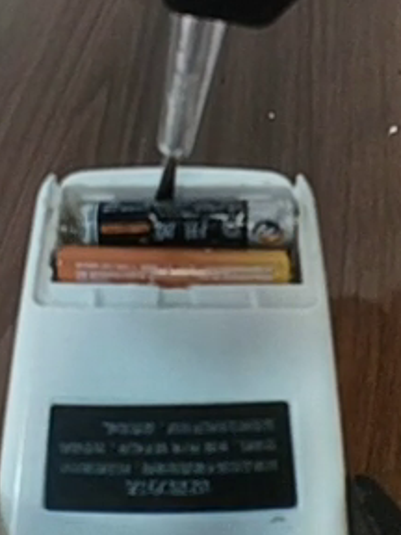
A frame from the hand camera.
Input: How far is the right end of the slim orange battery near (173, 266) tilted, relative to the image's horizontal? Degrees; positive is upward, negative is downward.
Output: -1
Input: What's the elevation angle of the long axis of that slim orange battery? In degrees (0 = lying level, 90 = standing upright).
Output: 27 degrees
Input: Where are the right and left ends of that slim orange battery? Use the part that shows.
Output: (290, 267) and (56, 263)
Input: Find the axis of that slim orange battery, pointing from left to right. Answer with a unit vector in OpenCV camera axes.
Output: (1.00, 0.02, 0.02)
